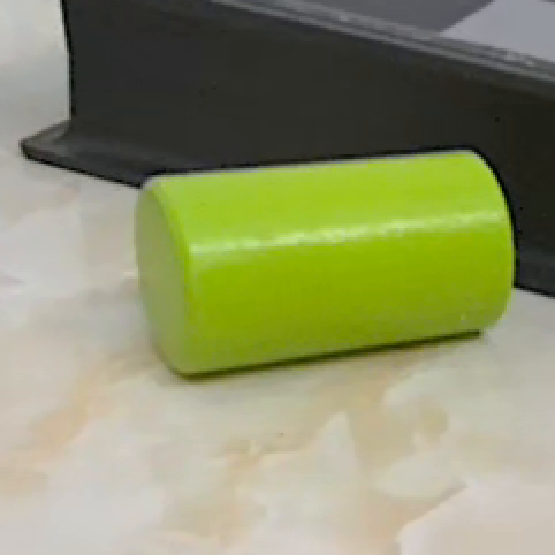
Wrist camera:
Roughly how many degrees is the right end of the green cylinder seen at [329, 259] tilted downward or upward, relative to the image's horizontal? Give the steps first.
Ends: right [512, 238]; left [138, 281]
Result: Up by 6°.
